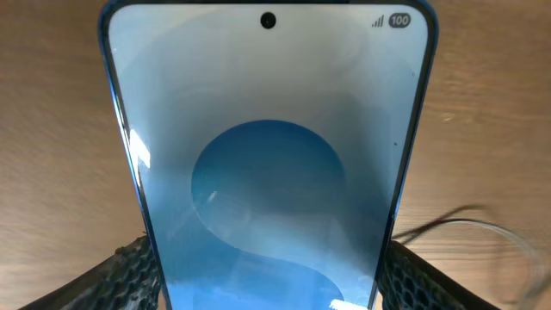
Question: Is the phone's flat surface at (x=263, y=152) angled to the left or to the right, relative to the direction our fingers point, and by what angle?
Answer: right by 2°

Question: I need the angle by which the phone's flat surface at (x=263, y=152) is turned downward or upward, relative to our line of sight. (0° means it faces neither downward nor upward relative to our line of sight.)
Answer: down by 23°

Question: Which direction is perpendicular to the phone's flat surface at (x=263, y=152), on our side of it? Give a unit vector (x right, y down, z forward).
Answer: [0.02, 0.39, -0.92]

